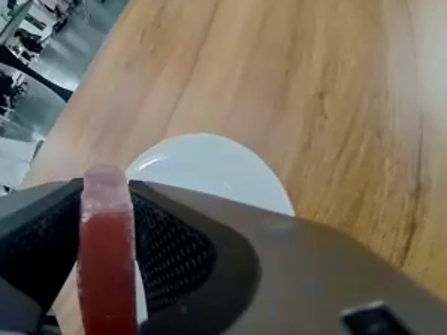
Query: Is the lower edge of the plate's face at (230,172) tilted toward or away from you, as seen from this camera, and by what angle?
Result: Toward me by 11°
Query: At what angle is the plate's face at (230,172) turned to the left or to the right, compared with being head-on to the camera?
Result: To the left by 29°
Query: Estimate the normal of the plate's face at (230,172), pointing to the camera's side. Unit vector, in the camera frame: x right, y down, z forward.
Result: (-0.51, -0.18, -0.84)
